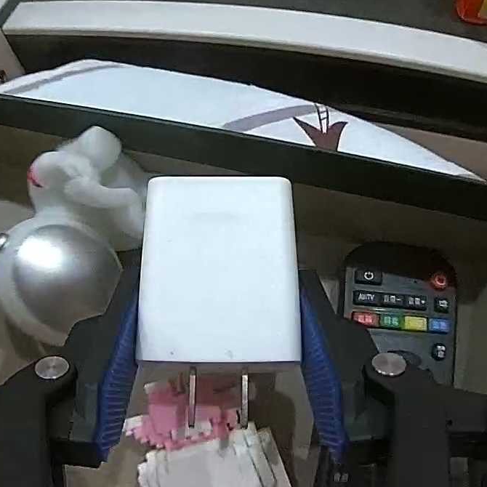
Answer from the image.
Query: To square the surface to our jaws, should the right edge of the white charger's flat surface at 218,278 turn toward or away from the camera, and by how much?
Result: turn it 4 degrees away from the camera
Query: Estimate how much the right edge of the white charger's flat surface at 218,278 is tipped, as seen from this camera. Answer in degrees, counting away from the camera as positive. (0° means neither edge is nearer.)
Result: -4
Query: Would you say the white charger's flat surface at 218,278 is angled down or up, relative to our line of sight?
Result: up
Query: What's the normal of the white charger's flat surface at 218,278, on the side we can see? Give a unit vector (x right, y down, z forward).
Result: x=-0.02, y=-0.39, z=-0.92
